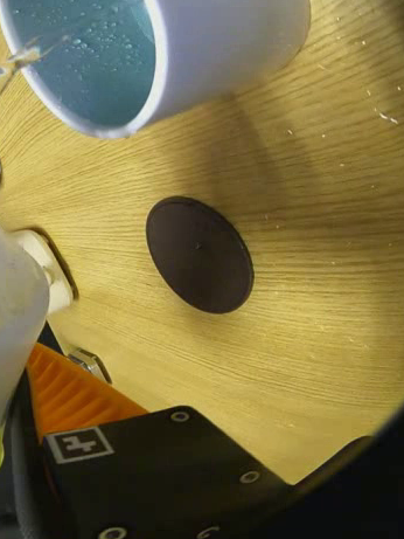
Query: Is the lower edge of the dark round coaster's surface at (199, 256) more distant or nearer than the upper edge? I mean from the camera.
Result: more distant
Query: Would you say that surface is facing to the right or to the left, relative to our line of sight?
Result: left
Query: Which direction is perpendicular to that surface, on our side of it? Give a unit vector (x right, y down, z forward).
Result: [-0.65, 0.51, -0.57]
